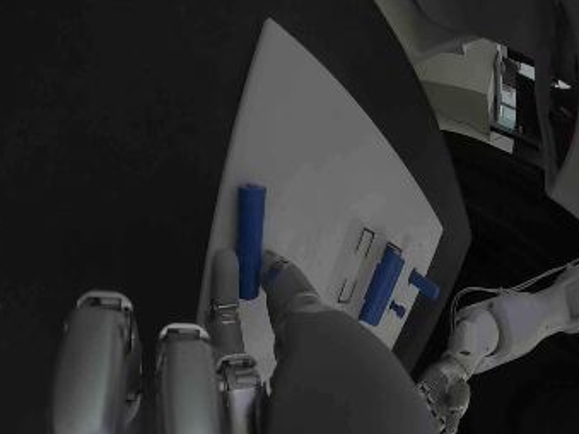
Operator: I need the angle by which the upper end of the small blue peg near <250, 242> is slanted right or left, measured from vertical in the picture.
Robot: right by 1 degree
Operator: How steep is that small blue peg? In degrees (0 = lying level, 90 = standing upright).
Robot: 3 degrees
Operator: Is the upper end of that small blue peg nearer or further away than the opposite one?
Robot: nearer
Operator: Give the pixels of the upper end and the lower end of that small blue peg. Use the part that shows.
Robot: <251, 183> and <249, 300>
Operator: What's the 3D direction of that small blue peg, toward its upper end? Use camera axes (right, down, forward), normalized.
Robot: x=0.10, y=-0.95, z=-0.31
